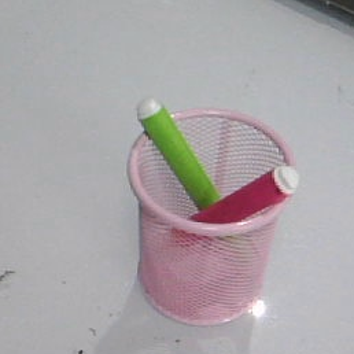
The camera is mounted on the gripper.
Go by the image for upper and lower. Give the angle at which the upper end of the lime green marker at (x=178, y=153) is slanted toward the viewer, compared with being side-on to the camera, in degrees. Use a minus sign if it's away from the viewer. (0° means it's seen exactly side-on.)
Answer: 25
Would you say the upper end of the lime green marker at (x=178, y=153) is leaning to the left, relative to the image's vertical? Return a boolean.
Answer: True
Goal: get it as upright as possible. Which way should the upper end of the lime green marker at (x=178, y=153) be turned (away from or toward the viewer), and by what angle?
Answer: Turn it toward the viewer by 15°.
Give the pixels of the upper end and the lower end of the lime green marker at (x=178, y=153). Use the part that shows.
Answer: (x=143, y=101) and (x=211, y=204)
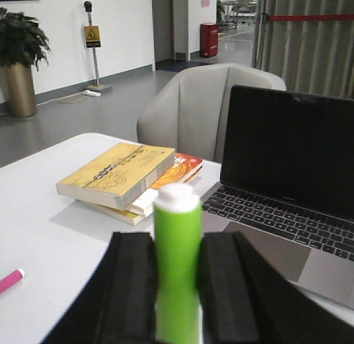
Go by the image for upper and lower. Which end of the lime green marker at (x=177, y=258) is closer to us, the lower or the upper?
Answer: Upper.
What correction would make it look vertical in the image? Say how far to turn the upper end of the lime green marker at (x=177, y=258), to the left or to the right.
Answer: 0°.
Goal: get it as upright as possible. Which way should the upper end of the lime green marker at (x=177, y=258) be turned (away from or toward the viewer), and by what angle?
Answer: Turn it toward the viewer by 10°.
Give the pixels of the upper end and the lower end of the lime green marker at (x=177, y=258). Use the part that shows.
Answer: (x=177, y=183) and (x=176, y=343)
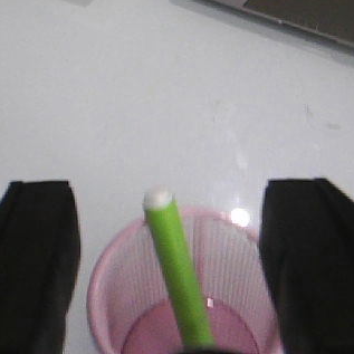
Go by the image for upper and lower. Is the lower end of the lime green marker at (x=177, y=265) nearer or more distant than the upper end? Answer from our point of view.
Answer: More distant.
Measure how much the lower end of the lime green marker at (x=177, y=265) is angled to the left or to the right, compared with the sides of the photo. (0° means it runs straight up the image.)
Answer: Right by 15°.
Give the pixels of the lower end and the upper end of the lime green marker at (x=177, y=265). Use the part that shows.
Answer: (x=200, y=349) and (x=156, y=189)
